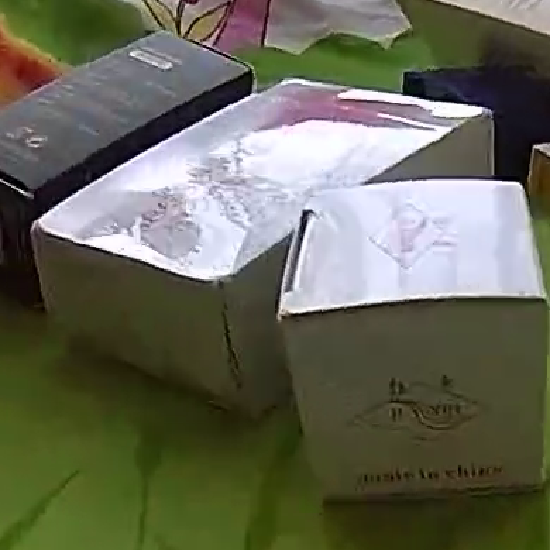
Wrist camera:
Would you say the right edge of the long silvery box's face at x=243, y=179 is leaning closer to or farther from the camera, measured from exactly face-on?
Closer to the camera
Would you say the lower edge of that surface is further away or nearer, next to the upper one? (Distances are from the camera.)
Nearer
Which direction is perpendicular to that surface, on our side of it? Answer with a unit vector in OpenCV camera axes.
(-0.17, -0.83, -0.53)
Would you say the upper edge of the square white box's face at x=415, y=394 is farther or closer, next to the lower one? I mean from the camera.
Closer
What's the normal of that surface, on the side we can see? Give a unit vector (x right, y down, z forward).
(-0.12, 0.51, -0.85)
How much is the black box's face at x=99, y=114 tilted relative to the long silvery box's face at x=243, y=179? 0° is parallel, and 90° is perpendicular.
19°
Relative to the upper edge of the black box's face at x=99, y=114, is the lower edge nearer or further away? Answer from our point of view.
Nearer
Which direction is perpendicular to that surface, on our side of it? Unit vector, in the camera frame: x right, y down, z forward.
(0.11, -0.74, -0.66)
